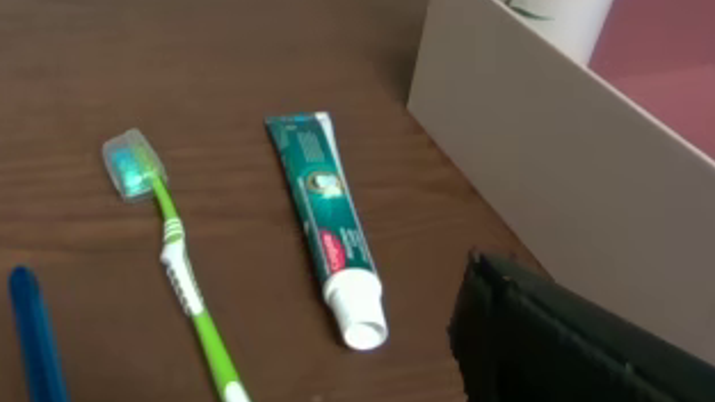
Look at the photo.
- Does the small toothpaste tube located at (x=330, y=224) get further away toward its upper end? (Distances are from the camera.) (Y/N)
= Y
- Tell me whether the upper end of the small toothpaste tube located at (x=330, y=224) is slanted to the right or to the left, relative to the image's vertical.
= To the left.
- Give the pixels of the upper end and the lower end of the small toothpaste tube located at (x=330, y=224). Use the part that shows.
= (x=295, y=110) and (x=369, y=349)
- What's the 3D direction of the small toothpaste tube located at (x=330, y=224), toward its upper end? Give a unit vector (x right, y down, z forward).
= x=-0.22, y=-0.69, z=0.69
